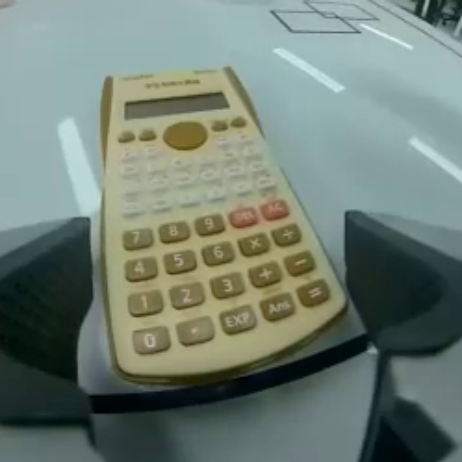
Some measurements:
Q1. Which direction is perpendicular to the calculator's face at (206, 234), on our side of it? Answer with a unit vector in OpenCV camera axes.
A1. (0.07, -0.44, -0.89)

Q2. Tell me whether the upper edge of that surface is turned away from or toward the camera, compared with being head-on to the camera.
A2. Away.

